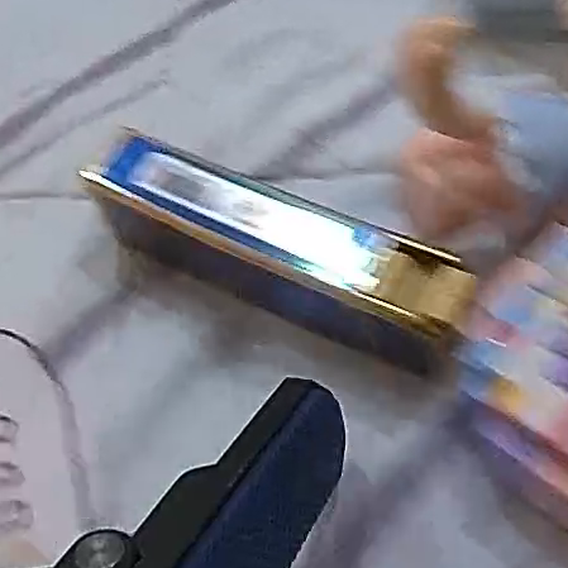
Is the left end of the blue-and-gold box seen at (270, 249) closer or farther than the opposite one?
Farther
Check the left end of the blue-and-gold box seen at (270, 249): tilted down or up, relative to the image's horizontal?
Up
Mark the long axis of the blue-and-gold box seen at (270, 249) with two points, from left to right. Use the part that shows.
(87, 155) and (460, 332)
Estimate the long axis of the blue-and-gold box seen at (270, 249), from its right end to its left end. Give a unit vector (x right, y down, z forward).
x=-0.81, y=-0.37, z=0.45
